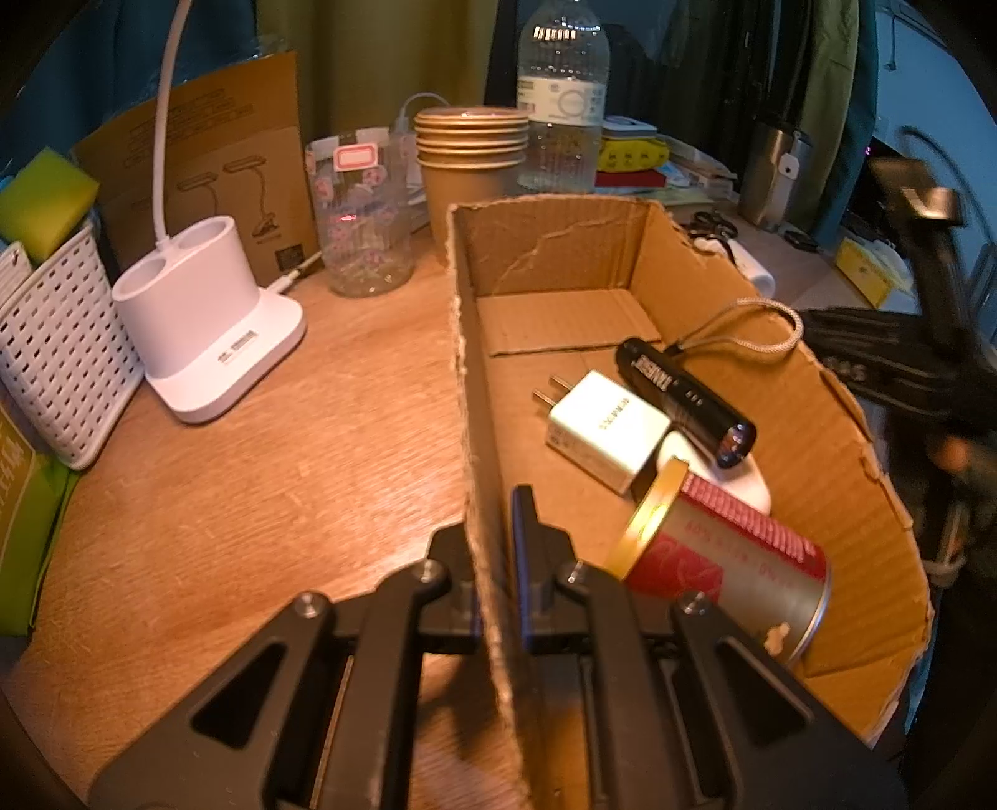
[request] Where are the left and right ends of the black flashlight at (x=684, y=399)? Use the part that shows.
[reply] (x=618, y=346) and (x=746, y=456)
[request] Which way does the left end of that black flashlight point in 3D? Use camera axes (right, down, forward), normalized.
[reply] [-0.36, -0.56, 0.75]
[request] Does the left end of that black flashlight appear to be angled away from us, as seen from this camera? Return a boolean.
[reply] true
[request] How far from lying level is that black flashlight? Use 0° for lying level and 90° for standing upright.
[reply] 14 deg
